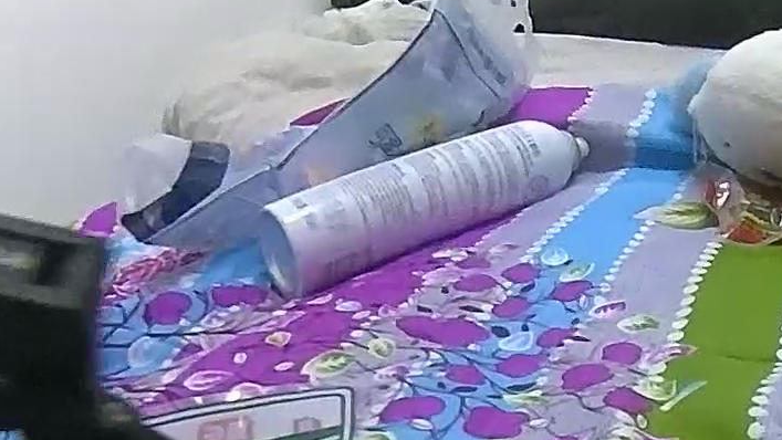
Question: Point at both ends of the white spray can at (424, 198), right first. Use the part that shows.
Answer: (586, 142) and (267, 265)

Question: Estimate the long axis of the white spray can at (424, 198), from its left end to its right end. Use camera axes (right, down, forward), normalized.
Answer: x=0.83, y=-0.32, z=0.45

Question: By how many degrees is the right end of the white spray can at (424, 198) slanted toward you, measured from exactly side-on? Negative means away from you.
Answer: -31

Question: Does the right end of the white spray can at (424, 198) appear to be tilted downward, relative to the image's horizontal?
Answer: no

